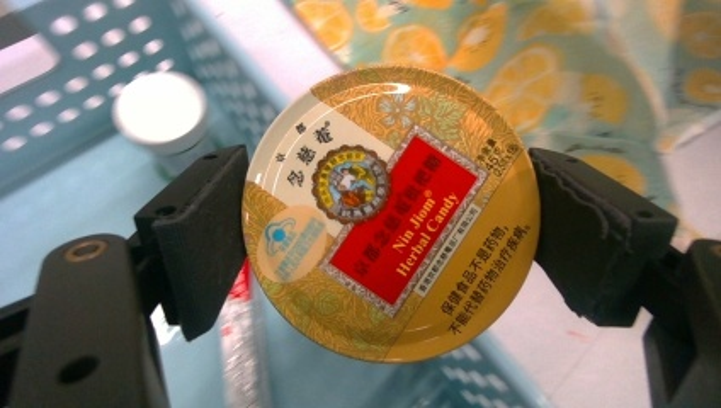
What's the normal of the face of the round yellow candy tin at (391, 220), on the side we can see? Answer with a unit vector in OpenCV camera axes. [-0.01, 0.03, -1.00]
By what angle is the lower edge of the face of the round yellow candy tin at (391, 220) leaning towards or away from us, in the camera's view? 4° away
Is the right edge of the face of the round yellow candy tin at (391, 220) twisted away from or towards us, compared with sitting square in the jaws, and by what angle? 0°
